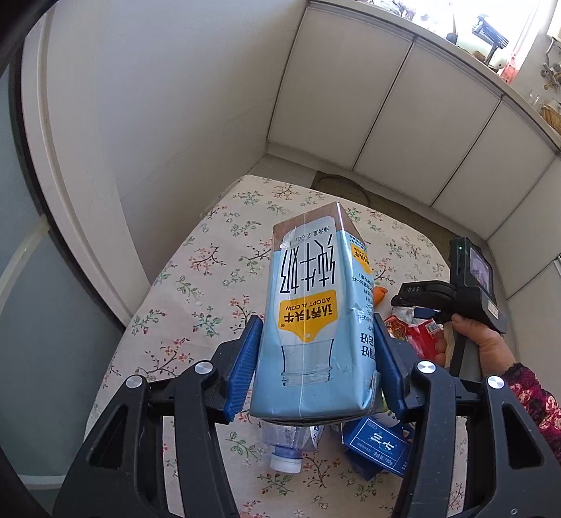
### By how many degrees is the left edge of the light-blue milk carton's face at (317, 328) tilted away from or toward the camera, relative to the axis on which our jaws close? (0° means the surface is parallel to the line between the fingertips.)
24° away from the camera

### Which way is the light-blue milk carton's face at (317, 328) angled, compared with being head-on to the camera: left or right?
Left

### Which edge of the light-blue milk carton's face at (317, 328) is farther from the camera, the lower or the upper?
The upper edge

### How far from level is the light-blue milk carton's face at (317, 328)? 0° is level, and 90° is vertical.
41°

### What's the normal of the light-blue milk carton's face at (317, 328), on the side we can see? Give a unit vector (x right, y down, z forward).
(-0.50, -0.55, -0.67)

